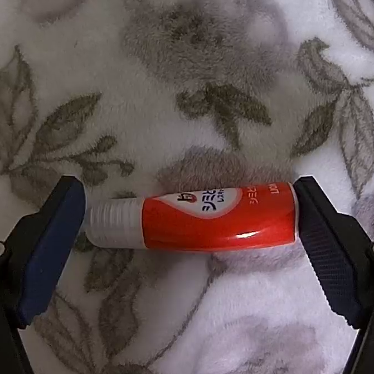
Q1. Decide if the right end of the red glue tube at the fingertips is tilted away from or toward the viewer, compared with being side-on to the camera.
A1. Toward

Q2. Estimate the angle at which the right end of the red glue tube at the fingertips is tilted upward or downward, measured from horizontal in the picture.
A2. 4° up

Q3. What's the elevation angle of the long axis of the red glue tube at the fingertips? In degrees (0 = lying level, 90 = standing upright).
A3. 10°

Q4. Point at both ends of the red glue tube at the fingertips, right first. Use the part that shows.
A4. [297, 210] and [84, 227]

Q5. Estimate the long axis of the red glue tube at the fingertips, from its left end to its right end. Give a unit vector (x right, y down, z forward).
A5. x=0.98, y=-0.09, z=-0.18

